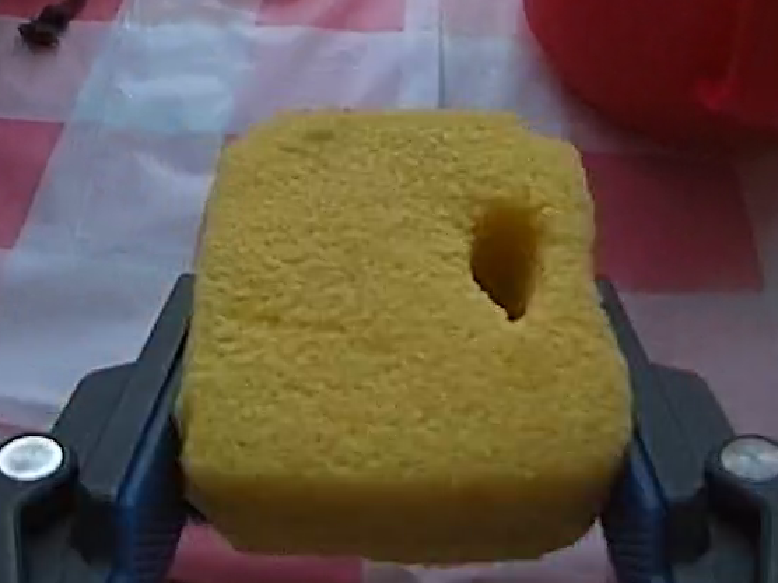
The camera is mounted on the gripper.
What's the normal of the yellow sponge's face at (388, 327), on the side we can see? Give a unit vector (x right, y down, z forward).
[0.01, -0.63, -0.77]
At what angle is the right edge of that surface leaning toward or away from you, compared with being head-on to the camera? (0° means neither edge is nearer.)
0°
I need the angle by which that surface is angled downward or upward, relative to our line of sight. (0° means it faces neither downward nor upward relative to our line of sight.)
Upward by 37°
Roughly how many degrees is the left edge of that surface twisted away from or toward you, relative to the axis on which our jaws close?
0°
